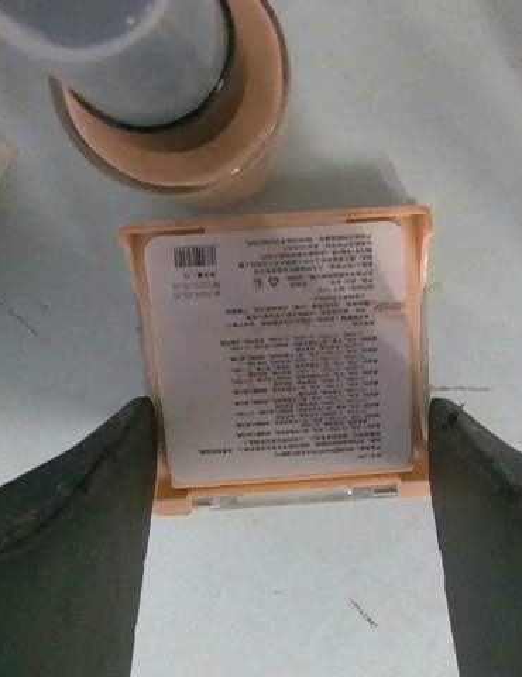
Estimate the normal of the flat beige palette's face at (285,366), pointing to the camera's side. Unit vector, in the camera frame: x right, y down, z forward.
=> [-0.01, 0.14, -0.99]
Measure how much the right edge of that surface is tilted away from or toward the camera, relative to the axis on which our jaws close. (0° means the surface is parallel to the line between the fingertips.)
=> 3° away
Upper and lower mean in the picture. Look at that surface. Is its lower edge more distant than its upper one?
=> yes
